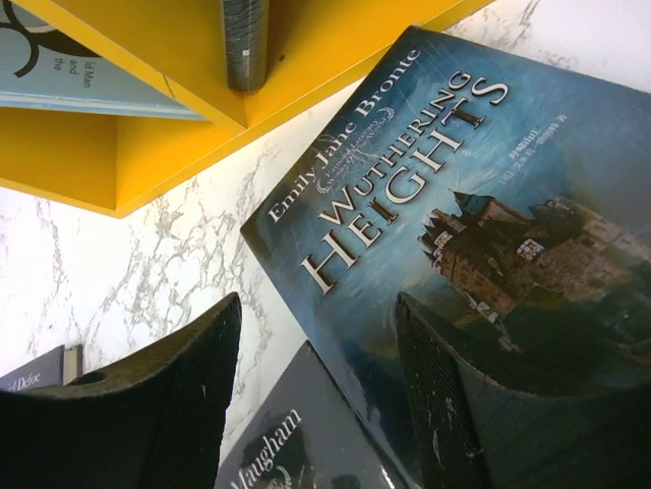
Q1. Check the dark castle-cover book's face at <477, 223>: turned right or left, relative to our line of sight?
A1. Left.

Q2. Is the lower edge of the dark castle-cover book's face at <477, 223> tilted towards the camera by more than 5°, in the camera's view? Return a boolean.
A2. True

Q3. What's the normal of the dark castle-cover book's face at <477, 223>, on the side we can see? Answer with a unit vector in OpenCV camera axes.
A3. x=-0.56, y=-0.34, z=-0.75

